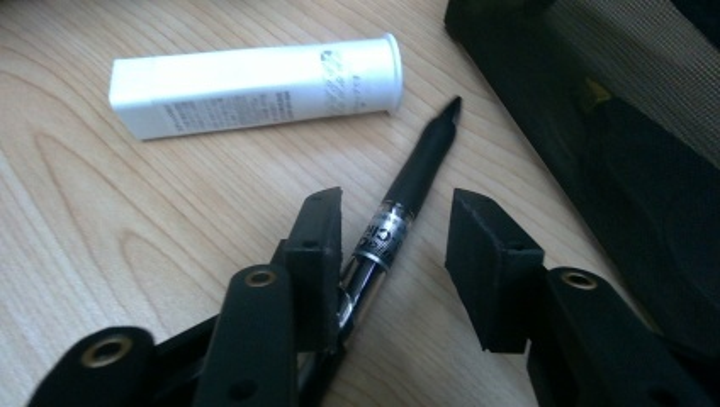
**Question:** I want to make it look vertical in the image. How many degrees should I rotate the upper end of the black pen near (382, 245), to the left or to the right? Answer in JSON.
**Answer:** {"turn": "left", "degrees": 26}

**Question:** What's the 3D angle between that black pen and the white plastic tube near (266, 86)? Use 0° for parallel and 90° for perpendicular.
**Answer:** 55 deg

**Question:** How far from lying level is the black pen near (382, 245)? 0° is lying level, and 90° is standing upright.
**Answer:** 4 deg

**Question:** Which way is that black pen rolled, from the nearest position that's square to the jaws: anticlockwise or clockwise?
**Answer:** Clockwise

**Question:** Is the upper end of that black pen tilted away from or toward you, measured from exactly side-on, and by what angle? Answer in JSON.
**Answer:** {"direction": "away", "degrees": 22}

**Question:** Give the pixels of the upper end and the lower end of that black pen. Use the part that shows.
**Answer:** (455, 95) and (303, 405)

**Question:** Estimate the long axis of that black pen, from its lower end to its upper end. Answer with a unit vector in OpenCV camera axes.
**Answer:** [0.44, -0.81, 0.38]

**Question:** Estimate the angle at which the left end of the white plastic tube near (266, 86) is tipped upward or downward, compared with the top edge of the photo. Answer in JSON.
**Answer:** {"direction": "down", "degrees": 6}

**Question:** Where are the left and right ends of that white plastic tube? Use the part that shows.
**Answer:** (110, 102) and (401, 73)

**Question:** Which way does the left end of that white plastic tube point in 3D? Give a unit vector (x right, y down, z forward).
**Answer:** [-0.99, 0.13, -0.10]

